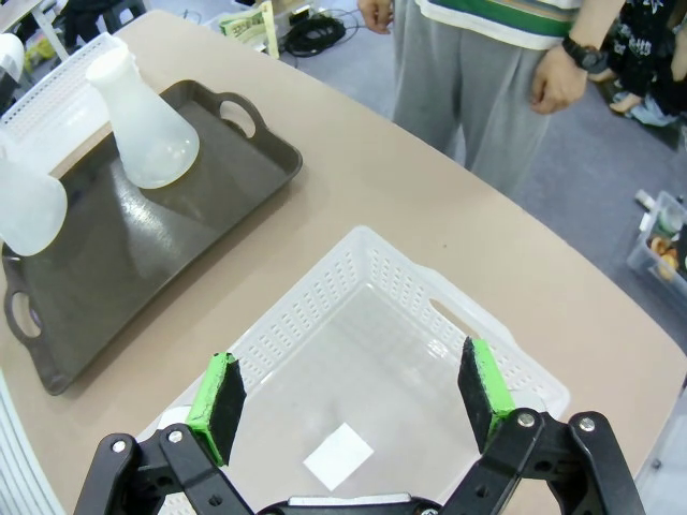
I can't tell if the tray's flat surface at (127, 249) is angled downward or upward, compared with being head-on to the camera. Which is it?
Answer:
upward
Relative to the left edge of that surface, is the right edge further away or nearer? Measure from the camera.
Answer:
nearer
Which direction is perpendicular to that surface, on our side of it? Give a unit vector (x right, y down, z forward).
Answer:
[-0.08, -0.44, -0.89]
